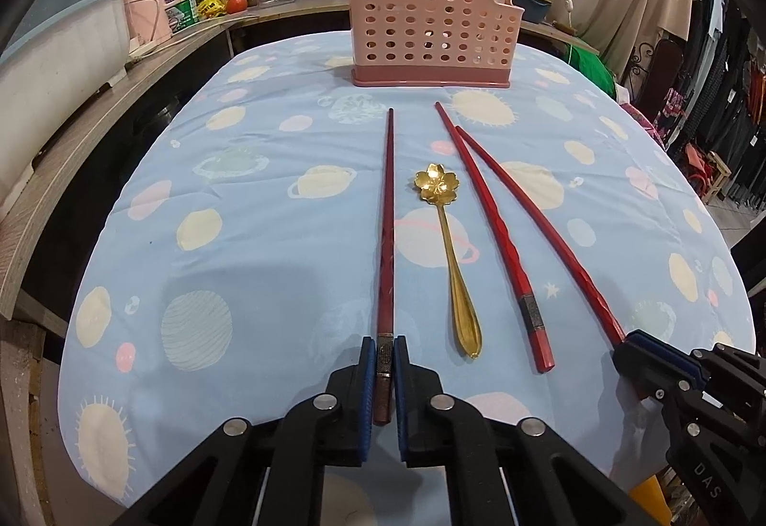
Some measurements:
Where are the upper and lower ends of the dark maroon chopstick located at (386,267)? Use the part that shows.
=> (390,108) and (382,425)
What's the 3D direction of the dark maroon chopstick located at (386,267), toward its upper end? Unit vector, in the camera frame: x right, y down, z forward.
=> [0.03, -0.83, 0.55]
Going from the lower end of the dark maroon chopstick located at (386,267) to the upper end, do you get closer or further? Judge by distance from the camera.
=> further
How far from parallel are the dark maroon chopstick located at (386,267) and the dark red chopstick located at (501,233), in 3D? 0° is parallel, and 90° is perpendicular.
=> 8 deg
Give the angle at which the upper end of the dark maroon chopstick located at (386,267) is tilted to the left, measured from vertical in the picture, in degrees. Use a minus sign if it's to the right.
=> -1
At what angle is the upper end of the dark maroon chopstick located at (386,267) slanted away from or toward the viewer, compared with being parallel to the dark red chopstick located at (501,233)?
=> away by 1 deg
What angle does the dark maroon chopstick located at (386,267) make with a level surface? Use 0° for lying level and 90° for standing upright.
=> 1 deg
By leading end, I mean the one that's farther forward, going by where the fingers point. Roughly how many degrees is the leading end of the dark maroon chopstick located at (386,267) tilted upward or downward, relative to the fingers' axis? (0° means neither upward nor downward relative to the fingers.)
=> up by 42 deg
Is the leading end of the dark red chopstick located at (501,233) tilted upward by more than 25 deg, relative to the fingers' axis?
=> yes
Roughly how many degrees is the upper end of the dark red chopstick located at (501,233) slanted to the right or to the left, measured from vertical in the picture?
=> left by 22 deg
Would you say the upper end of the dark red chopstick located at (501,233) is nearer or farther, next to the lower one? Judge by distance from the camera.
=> farther
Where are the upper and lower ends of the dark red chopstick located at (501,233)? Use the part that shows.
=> (436,102) and (546,371)
